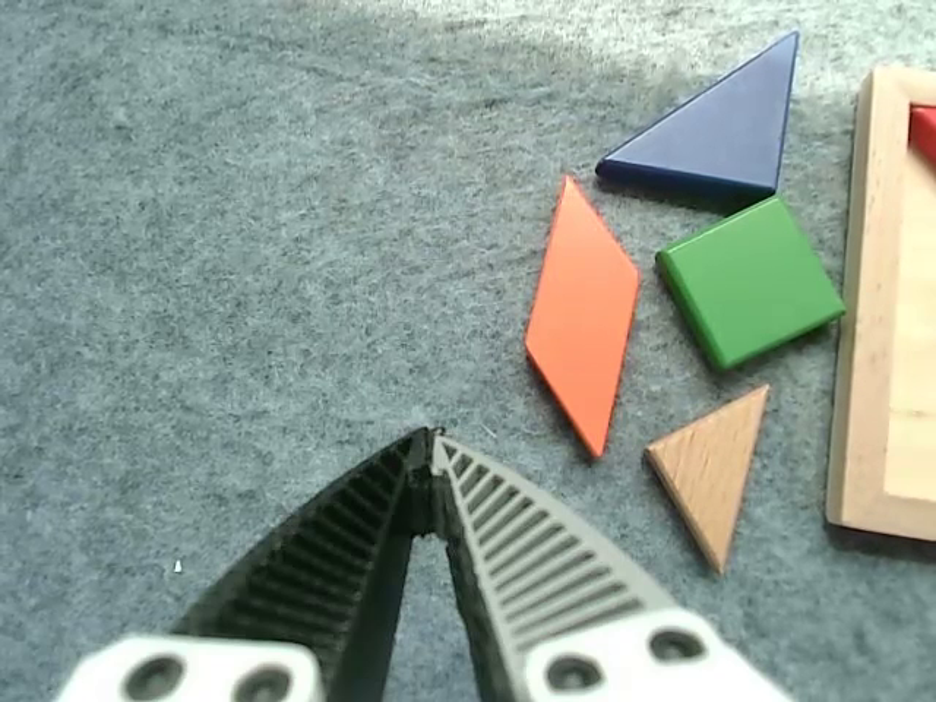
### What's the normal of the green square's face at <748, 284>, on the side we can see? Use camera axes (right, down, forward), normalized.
(-0.07, -0.15, -0.99)

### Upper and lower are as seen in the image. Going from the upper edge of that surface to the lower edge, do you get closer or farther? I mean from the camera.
Closer

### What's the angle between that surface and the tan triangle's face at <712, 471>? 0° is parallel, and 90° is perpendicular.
1 degree

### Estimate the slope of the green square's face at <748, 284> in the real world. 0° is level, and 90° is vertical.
0 degrees

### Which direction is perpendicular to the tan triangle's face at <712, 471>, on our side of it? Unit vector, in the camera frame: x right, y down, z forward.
(-0.06, -0.15, -0.99)

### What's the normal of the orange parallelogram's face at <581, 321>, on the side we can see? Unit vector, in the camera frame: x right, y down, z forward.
(-0.09, -0.15, -0.99)

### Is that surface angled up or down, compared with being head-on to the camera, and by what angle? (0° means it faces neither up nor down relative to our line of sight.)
11 degrees up

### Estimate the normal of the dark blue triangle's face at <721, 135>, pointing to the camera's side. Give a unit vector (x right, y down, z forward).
(-0.07, -0.15, -0.99)

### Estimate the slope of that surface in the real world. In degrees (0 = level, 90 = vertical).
0 degrees

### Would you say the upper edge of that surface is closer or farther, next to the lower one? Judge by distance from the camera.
Farther

